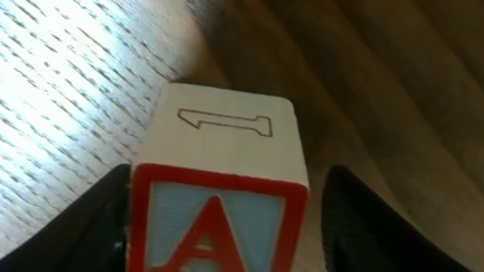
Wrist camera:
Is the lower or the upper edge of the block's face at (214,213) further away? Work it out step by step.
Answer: Normal (right, down, forward): x=0.01, y=0.48, z=-0.88
Result: lower
